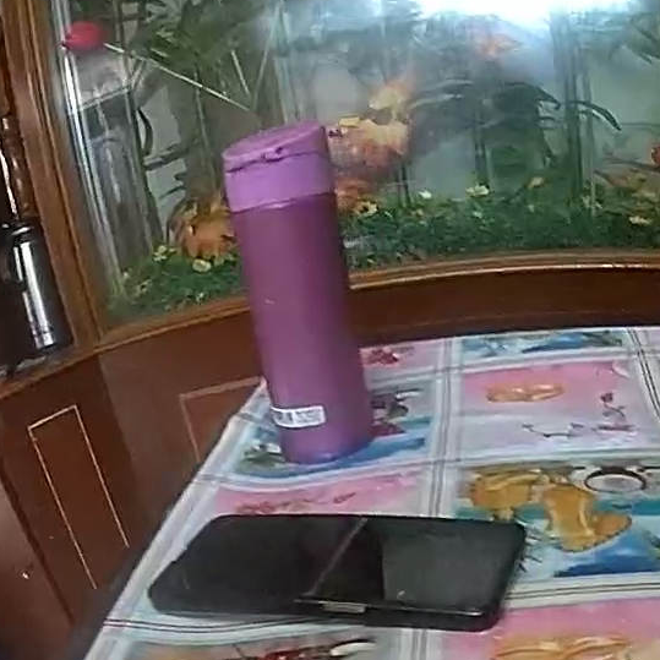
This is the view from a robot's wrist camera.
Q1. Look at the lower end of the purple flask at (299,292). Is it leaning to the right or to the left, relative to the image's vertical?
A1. Right.

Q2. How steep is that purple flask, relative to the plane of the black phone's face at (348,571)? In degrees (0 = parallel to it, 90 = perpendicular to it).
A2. 87°.

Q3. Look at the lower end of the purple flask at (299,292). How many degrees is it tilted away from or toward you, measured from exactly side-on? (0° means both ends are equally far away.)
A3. Away by 10°.

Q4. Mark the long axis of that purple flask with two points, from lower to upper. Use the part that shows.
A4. (333,460) and (269,128)

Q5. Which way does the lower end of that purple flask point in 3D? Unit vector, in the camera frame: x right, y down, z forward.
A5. [0.19, 0.95, 0.23]

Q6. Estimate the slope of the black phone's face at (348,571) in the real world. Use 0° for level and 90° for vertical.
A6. 3°.

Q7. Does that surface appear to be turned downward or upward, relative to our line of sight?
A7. Up.

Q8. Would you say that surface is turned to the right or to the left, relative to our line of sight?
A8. Left.

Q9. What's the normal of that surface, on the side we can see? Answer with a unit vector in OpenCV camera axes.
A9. [-0.15, -0.96, -0.25]

